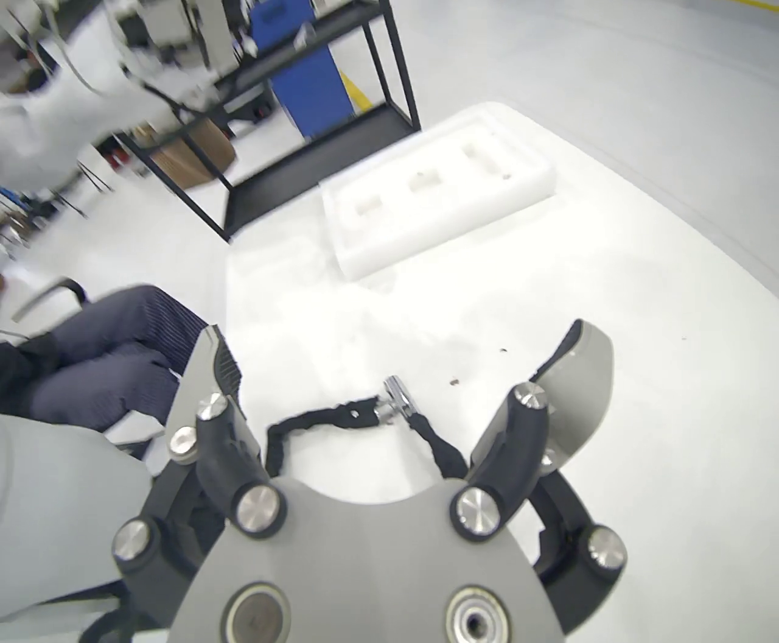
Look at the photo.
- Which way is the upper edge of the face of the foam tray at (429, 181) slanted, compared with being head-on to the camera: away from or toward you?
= Away from me.
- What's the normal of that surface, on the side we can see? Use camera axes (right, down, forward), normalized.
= x=-0.30, y=-0.46, z=-0.83
